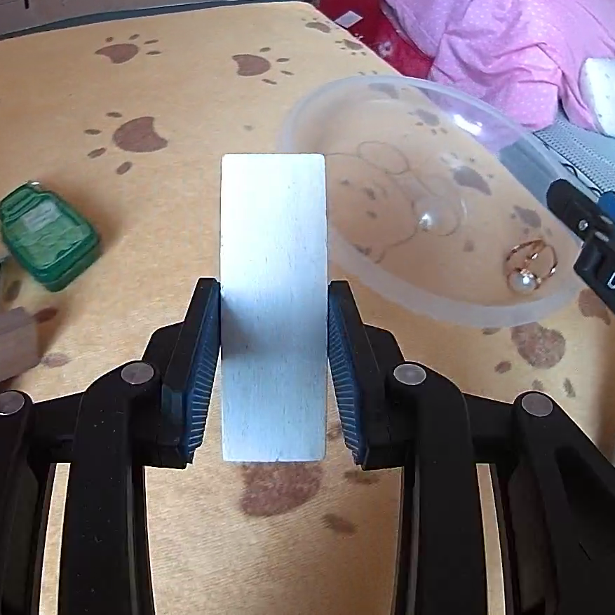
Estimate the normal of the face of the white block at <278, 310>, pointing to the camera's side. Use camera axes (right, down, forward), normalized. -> (0.08, 0.06, -0.99)
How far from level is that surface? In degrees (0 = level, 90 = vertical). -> 34 degrees.
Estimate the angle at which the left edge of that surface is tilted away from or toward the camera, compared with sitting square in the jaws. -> Away by 1 degree.
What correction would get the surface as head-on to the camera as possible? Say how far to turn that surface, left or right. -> Turn it left by 1 degree.
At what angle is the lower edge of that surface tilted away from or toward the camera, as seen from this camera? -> Away by 4 degrees.
